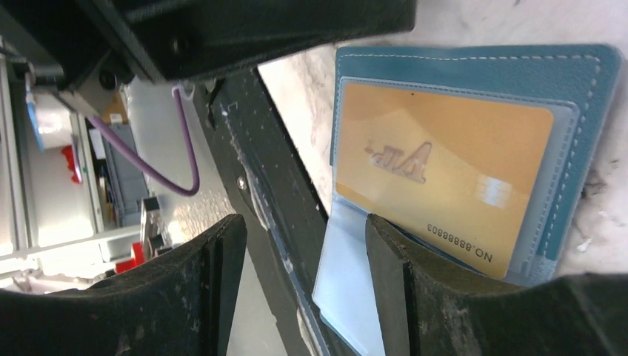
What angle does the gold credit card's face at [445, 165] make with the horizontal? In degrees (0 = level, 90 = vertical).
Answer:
2 degrees
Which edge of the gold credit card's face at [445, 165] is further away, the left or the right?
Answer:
Left
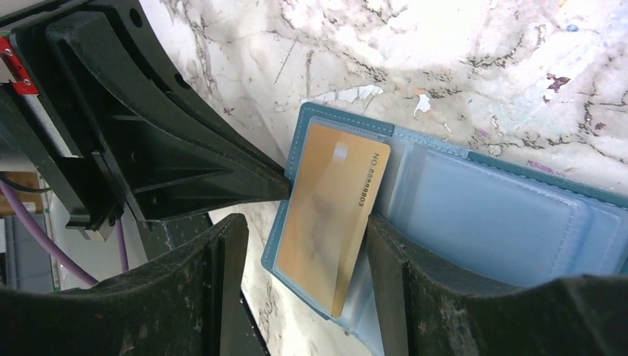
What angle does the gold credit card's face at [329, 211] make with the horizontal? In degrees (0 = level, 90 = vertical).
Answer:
3 degrees
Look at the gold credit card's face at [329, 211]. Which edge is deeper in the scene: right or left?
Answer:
Left
